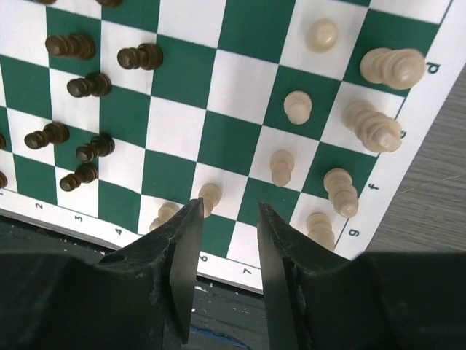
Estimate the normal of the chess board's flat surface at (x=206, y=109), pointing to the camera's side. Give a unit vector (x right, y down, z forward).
(-0.18, 0.40, -0.90)
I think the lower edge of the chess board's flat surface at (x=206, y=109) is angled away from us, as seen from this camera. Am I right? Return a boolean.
True
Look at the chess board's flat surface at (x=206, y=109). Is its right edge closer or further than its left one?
Closer
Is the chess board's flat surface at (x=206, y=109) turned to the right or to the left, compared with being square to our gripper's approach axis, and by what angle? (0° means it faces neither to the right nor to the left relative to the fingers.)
11 deg left
